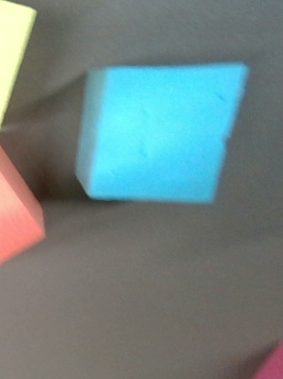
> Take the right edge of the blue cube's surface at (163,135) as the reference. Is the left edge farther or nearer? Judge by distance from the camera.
Nearer.
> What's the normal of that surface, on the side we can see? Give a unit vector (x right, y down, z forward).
[0.24, 0.23, -0.94]
